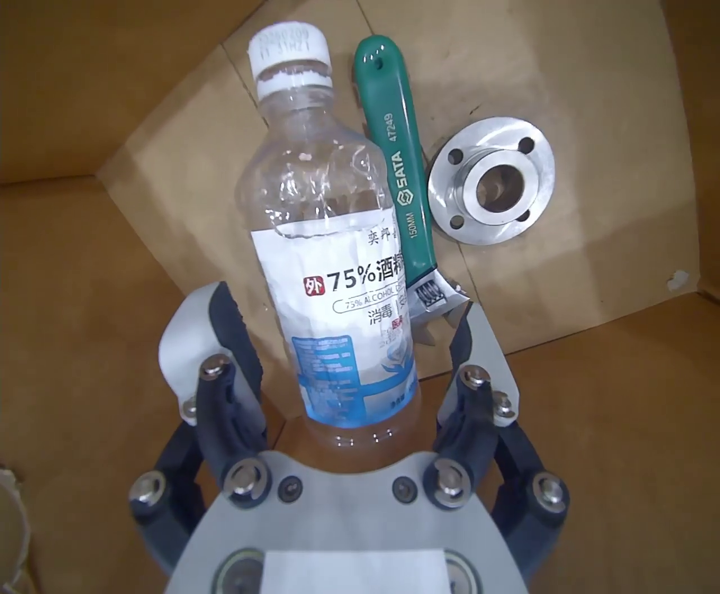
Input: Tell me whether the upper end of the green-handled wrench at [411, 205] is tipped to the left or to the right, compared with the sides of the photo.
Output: To the left.
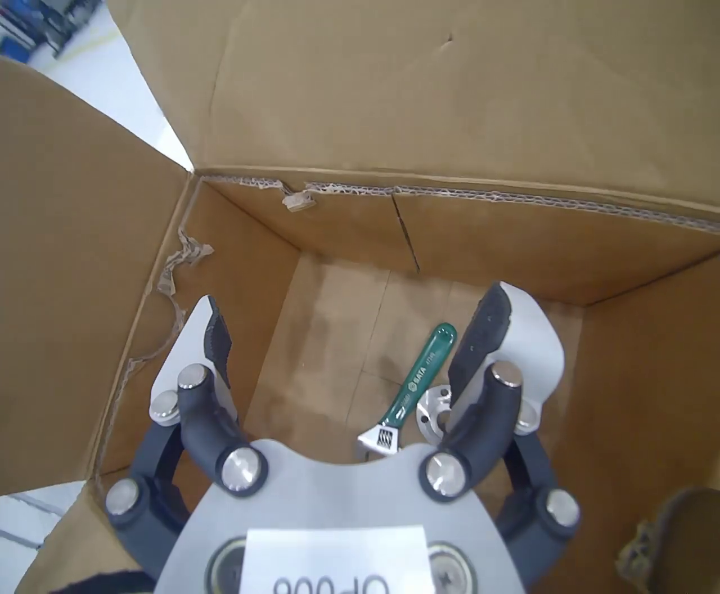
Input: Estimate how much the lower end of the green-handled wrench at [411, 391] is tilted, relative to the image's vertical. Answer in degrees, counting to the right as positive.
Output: -31
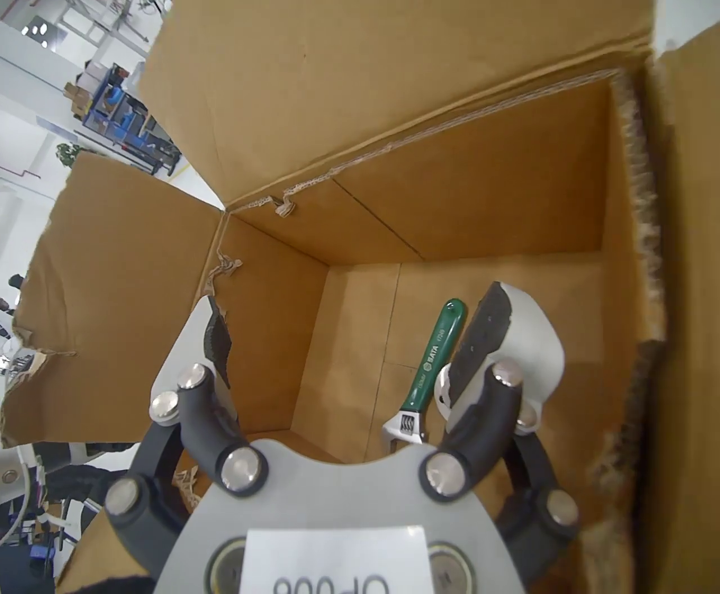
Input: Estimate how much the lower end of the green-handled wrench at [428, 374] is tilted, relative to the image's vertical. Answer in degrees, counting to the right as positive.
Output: -22
